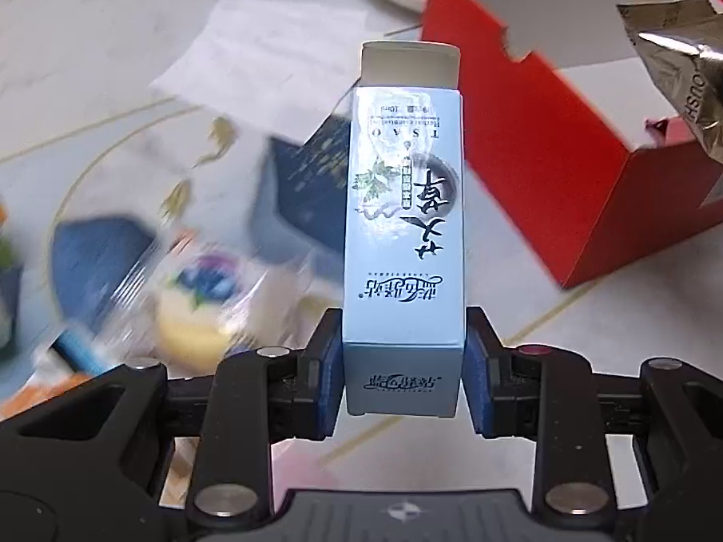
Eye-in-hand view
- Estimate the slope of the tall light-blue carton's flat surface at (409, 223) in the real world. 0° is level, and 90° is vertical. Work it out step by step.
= Normal (right, down, forward): [-0.06, -0.19, -0.98]
Up: [0.07, -0.61, -0.79]
Result: 27 degrees
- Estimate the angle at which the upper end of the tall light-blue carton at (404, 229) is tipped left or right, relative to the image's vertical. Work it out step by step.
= Ends: upper (411, 40); lower (396, 417)
Result: 2 degrees right
